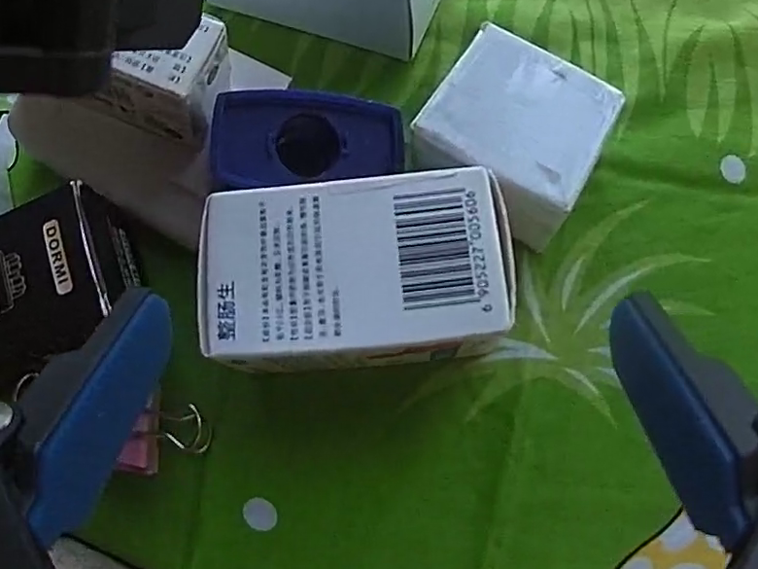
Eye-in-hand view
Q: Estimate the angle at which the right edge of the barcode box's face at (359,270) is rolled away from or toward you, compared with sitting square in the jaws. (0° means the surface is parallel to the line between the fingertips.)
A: toward me by 3 degrees
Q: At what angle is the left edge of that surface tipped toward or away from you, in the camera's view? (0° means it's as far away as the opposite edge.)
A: away from me by 6 degrees
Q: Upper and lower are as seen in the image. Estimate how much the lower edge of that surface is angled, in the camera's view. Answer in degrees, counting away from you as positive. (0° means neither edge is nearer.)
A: -14
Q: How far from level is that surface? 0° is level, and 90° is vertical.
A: 1 degree
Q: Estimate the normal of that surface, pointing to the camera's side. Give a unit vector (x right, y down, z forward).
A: (-0.08, -0.21, -0.97)
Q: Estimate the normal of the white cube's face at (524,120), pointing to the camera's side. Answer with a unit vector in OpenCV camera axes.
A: (-0.05, -0.20, -0.98)
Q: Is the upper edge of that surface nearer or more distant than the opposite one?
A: more distant
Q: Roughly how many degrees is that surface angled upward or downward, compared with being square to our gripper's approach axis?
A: upward by 42 degrees
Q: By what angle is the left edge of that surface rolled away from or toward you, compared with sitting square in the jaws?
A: away from me by 2 degrees
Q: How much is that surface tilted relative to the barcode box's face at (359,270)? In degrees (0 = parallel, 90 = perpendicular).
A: 2 degrees
